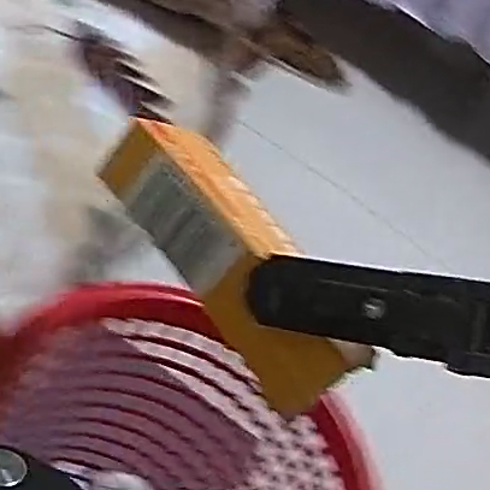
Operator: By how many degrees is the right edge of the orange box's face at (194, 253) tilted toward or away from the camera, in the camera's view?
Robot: 27° toward
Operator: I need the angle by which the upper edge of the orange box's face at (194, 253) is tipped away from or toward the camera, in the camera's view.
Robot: 1° toward
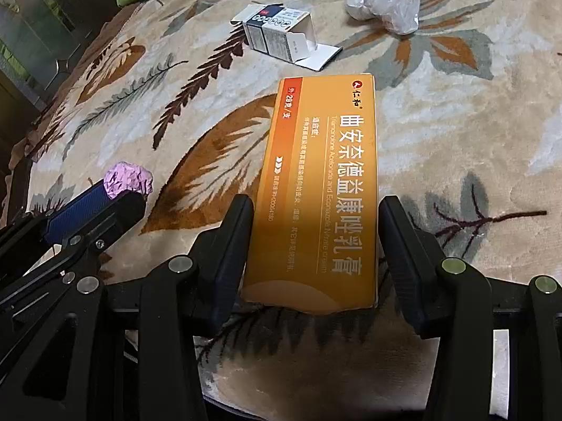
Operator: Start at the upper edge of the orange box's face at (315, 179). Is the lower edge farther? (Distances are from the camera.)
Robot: no
